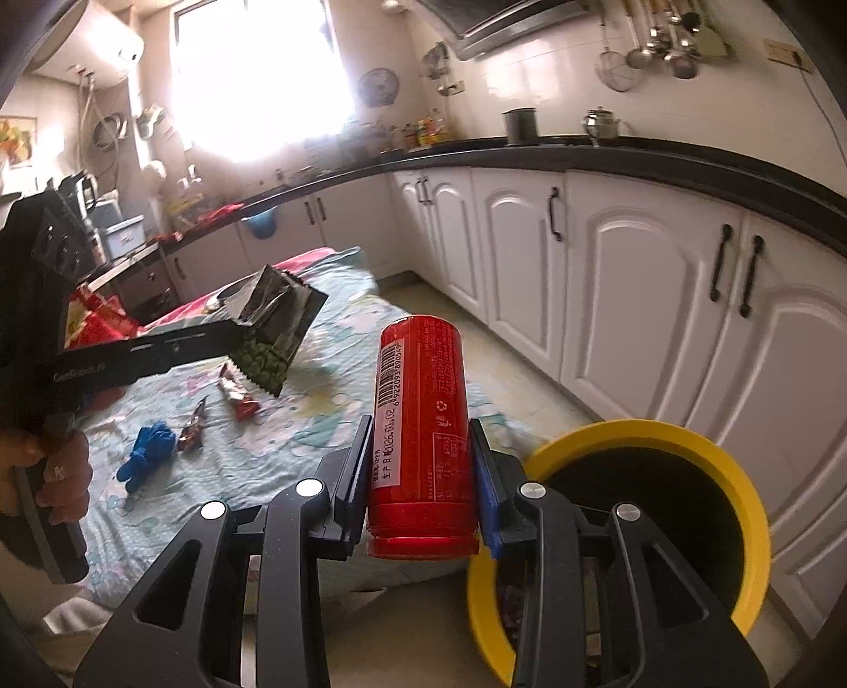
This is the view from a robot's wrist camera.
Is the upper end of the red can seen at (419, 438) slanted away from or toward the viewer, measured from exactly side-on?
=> Away.
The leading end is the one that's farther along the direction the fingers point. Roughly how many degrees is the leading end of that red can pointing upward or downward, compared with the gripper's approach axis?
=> Up by 37°.
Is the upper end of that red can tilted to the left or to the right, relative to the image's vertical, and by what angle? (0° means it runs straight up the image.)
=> Left by 2°.
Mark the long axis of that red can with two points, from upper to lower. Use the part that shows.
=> (416, 315) and (422, 559)
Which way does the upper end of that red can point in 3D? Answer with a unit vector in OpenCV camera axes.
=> (-0.03, -0.78, 0.63)
